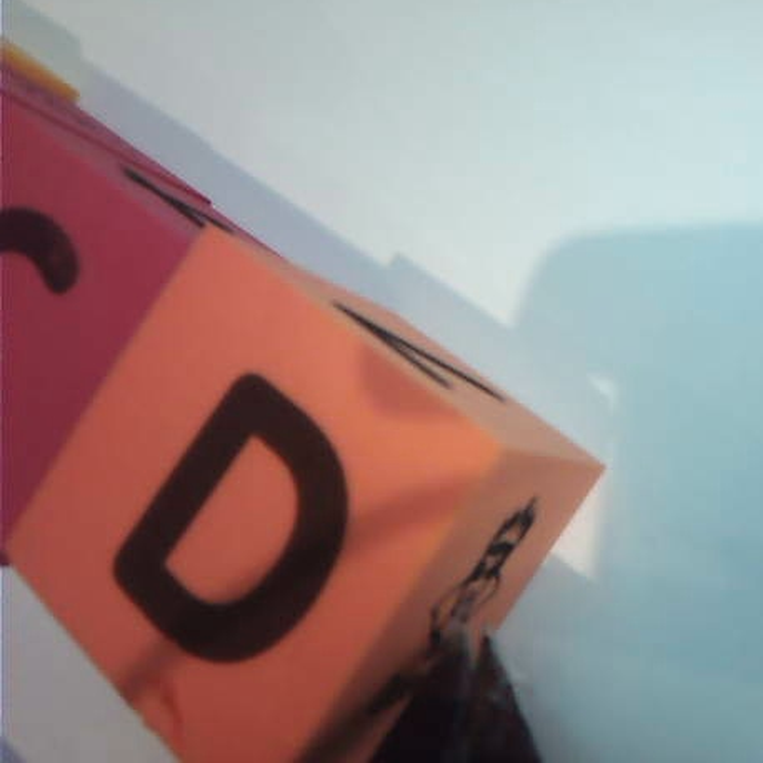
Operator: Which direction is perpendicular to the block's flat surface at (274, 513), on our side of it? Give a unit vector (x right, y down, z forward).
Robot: (-0.47, -0.13, -0.87)
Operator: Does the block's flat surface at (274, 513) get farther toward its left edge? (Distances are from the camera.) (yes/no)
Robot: yes
